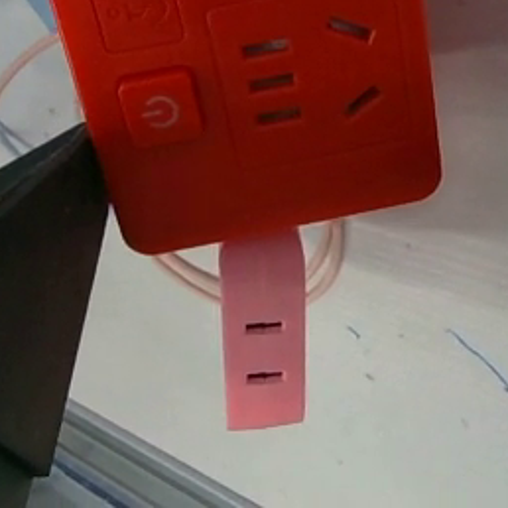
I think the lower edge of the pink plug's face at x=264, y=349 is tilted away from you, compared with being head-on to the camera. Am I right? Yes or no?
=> yes
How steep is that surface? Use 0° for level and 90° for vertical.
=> 38 degrees
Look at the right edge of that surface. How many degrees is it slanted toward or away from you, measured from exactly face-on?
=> 1 degree toward
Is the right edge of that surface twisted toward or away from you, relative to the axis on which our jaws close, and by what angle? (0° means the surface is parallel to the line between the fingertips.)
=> 3 degrees away
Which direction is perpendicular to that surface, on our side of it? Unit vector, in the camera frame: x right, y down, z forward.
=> (-0.03, 0.57, -0.82)
